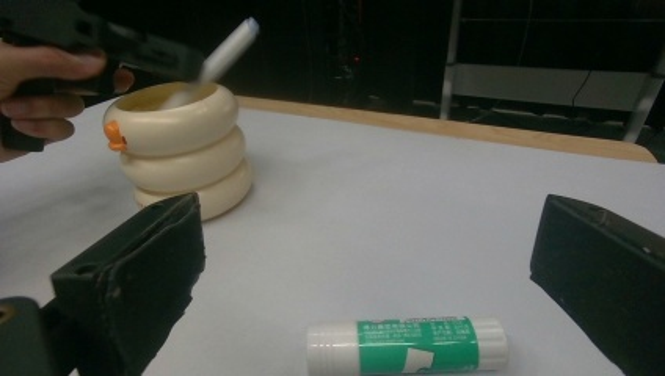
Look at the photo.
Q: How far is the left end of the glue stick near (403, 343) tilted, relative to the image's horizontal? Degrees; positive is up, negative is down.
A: 0
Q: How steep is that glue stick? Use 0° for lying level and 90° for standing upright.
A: 1°
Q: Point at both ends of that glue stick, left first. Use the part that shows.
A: (307, 343) and (507, 343)
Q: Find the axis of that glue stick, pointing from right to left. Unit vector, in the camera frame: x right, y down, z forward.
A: [-1.00, 0.02, 0.06]
